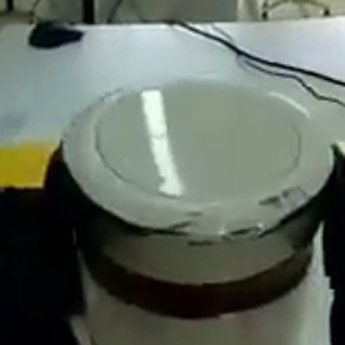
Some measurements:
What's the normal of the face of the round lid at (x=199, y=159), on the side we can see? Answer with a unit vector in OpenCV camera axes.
[0.03, -0.69, -0.72]
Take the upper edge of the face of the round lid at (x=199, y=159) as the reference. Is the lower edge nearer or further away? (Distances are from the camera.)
nearer
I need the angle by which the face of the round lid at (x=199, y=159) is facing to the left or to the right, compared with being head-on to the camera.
to the right by 5°
